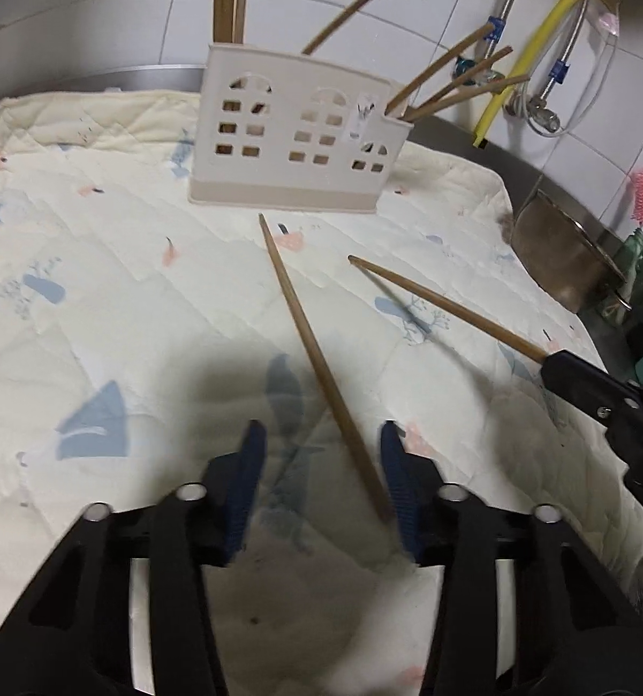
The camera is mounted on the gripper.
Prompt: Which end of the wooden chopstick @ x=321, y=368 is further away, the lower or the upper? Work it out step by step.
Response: Ends: upper x=257, y=215; lower x=387, y=521
Axis, lower to upper (right, down, forward): x=-0.35, y=-0.80, z=0.49
Result: Upper.

